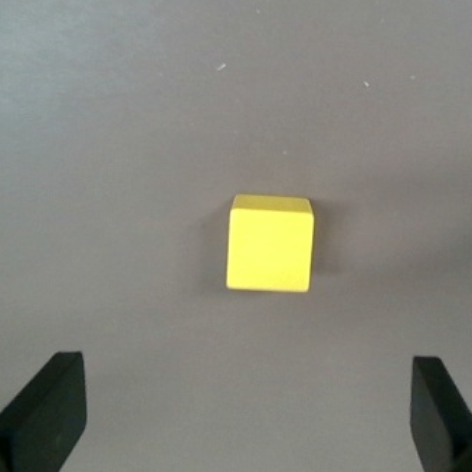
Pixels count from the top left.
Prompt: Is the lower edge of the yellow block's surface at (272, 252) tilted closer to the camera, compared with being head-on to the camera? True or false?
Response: False

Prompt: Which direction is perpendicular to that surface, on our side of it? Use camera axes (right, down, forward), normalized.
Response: [-0.05, 0.24, -0.97]

